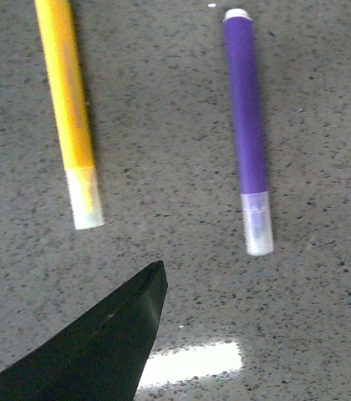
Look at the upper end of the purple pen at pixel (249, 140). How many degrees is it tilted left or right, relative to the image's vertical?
6 degrees left
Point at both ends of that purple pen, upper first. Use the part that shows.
(236, 9) and (260, 255)
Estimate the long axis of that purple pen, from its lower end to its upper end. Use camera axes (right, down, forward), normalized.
x=-0.12, y=-0.99, z=-0.05
